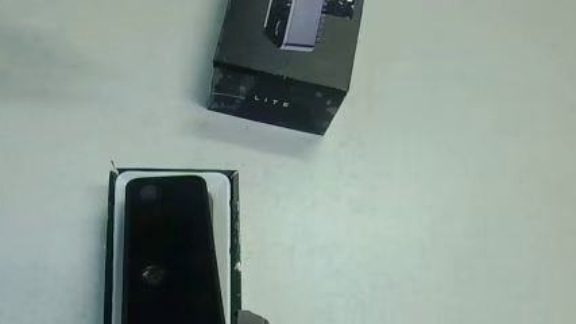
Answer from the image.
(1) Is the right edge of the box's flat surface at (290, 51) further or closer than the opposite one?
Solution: further
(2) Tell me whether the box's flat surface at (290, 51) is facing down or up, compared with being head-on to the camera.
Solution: up
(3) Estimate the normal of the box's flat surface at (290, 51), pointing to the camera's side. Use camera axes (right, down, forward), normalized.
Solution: (0.23, -0.51, -0.83)
